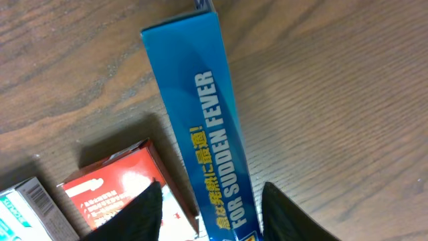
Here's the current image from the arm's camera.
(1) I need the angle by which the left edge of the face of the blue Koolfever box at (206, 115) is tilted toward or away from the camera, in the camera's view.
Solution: 3° toward the camera
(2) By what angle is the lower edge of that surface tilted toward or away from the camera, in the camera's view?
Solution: 11° away from the camera
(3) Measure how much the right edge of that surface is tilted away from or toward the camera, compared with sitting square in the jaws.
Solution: 5° away from the camera
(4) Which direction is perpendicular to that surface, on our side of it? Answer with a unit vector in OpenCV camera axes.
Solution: x=0.09, y=0.22, z=-0.97
